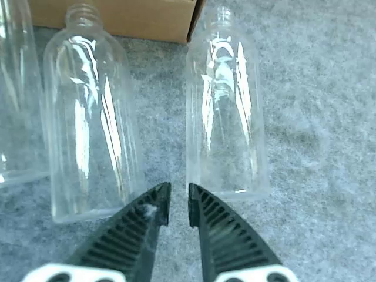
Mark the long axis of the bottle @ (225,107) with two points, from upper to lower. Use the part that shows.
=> (221,6) and (228,199)
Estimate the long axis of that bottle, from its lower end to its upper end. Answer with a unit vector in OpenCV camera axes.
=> [0.00, -0.97, 0.23]
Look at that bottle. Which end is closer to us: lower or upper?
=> Lower.
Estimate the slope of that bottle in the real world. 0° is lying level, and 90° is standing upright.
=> 3 degrees.
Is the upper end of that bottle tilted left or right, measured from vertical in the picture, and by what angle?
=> Left by 2 degrees.
